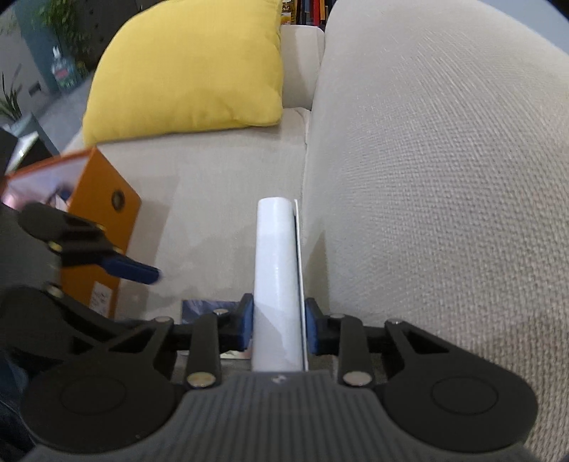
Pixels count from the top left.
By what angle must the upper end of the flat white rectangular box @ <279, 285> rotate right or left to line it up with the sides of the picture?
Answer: 0°
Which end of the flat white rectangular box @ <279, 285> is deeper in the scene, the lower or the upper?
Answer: upper
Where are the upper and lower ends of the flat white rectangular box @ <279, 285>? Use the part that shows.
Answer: <279, 197> and <278, 372>
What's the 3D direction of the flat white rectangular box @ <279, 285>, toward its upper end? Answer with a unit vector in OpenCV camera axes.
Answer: (0.00, -0.81, 0.58)
